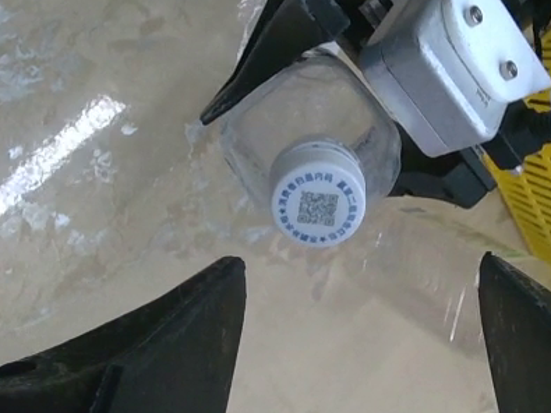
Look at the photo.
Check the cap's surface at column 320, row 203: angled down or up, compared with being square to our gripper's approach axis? up
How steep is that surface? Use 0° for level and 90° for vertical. 33 degrees
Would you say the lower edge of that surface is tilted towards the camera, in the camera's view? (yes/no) no
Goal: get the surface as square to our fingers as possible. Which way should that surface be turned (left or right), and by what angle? 0 degrees
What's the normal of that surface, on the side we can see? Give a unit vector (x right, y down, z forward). [-0.14, 0.41, -0.90]
